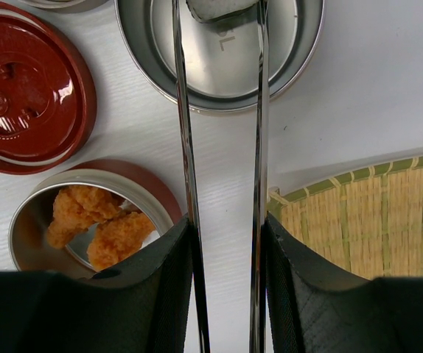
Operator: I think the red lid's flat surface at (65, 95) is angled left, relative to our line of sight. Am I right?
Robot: Yes
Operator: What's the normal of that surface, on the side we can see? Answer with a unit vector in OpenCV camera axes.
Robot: [-0.08, 0.33, -0.94]
